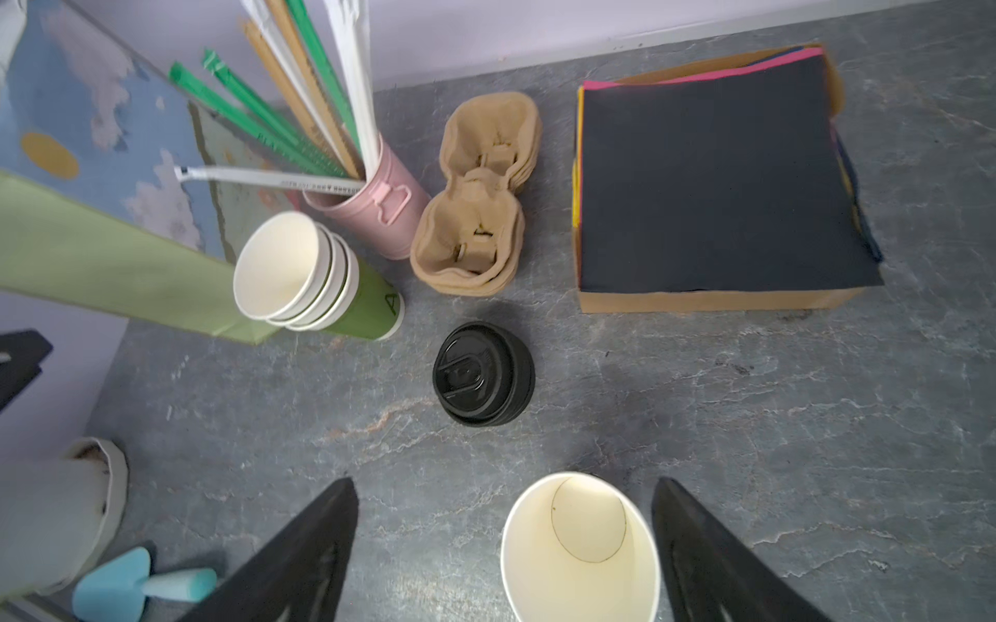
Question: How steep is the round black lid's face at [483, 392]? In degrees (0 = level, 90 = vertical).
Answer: 12 degrees

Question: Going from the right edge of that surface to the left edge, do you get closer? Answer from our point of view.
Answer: no

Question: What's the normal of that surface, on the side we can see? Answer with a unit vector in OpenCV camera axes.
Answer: x=-0.47, y=-0.16, z=-0.87

